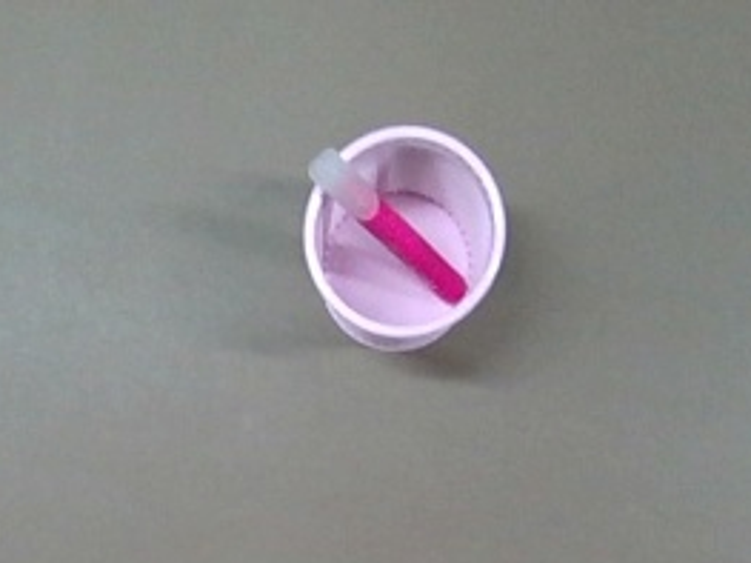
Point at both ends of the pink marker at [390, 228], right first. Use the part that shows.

[462, 296] and [316, 158]

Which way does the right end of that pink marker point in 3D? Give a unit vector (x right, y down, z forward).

x=0.53, y=0.43, z=0.73

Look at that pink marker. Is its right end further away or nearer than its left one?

Further away.

